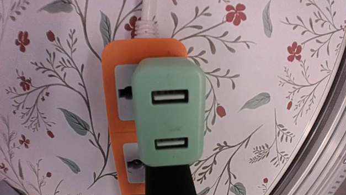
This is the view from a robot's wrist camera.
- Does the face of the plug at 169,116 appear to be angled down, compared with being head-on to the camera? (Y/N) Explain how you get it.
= Normal (right, down, forward): [0.10, 0.26, -0.96]
Result: Y
